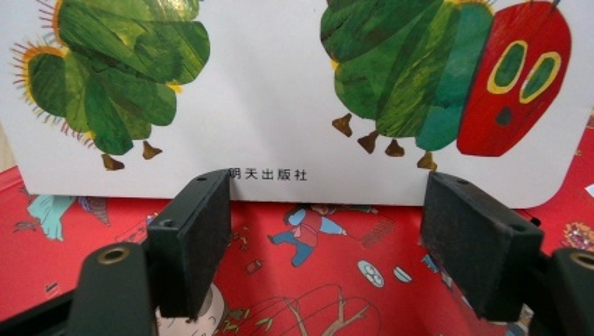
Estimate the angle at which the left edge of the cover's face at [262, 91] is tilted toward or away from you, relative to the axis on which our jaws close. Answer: Away from me by 1 deg
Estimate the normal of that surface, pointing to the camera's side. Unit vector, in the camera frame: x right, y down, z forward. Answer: x=-0.01, y=0.27, z=-0.96
